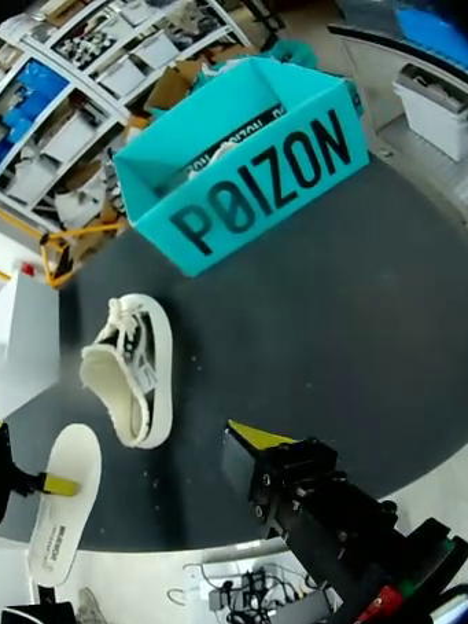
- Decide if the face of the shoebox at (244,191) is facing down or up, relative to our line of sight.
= down
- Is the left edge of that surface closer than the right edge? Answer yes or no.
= yes
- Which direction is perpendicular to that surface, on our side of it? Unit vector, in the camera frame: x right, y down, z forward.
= [0.30, 0.77, -0.56]
